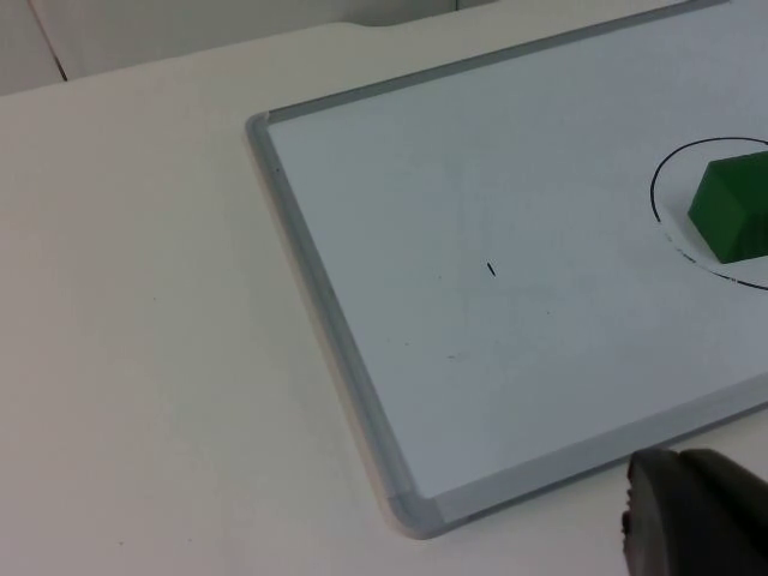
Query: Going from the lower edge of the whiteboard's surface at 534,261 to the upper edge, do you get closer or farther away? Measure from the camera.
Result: Farther away
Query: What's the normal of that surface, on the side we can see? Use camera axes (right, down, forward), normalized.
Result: (-0.06, -0.65, -0.76)
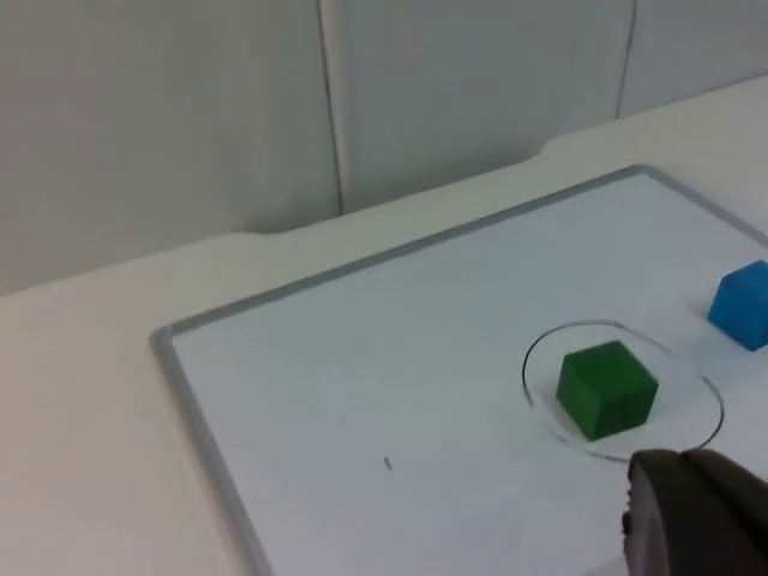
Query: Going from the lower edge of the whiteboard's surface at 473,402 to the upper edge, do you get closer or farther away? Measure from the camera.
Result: Farther away
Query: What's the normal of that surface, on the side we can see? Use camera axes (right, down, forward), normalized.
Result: (-0.03, -0.78, -0.62)
